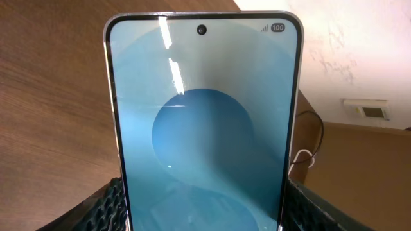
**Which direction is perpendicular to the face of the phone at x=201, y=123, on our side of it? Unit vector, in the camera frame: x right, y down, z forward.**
(-0.02, 0.25, -0.97)

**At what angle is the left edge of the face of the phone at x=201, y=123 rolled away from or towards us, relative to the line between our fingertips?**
Away from us by 1 deg

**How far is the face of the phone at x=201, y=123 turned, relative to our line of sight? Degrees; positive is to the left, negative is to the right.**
3

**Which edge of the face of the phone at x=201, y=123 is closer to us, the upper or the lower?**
The upper edge

